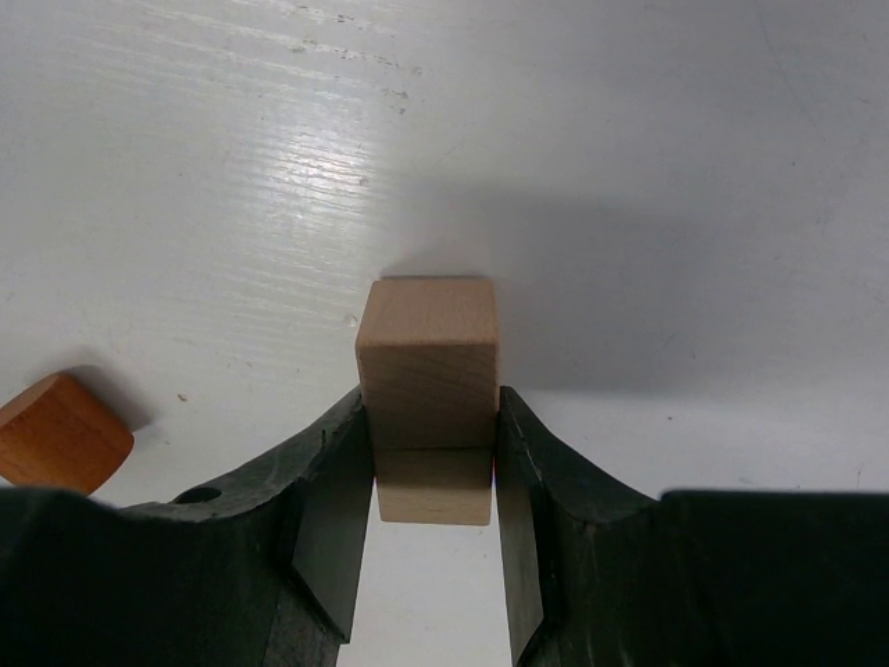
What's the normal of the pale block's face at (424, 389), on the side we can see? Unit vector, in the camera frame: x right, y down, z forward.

(-0.04, 0.56, -0.83)

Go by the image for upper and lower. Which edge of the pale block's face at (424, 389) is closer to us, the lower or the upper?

The upper edge.

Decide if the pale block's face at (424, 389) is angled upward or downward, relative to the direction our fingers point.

Upward.

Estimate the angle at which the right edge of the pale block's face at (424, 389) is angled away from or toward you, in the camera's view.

5 degrees toward me.

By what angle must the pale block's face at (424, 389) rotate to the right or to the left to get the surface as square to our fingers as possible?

0 degrees.

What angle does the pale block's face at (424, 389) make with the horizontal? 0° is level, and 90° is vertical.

2 degrees.

